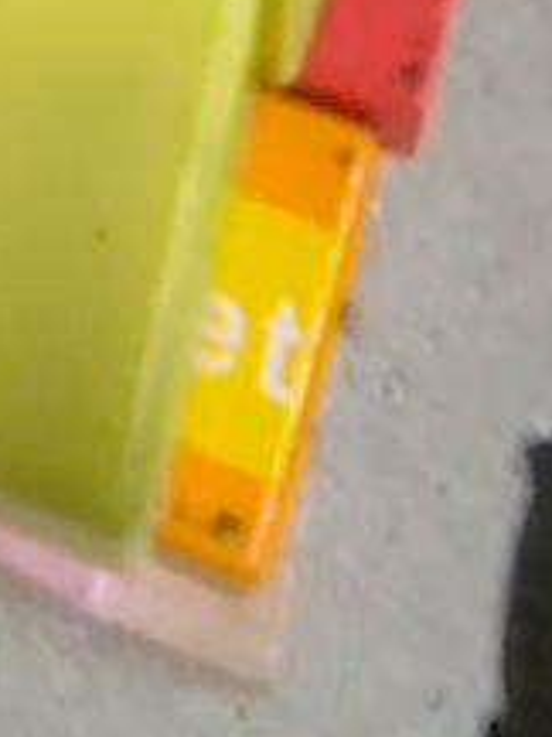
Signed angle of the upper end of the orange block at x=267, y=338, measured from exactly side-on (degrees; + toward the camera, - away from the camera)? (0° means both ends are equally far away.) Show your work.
Ends: upper x=318, y=108; lower x=213, y=581
Axis, lower to upper (right, down, forward): x=0.28, y=-0.94, z=0.19
Result: -12
